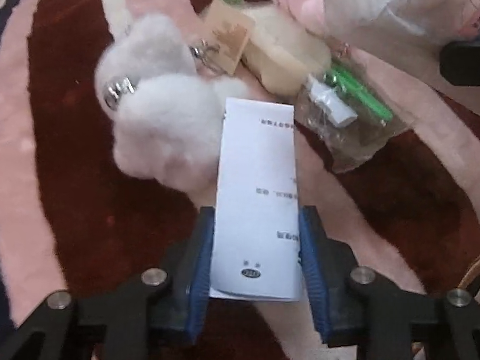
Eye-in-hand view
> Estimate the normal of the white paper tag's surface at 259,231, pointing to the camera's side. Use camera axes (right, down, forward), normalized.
(0.13, -0.57, -0.81)
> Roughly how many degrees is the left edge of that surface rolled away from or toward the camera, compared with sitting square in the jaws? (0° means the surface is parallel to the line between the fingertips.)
Toward by 9 degrees
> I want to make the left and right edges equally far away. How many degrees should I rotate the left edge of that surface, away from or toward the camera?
Turn it away from the camera by 11 degrees
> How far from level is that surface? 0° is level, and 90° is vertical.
4 degrees
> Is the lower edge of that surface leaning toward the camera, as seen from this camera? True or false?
True
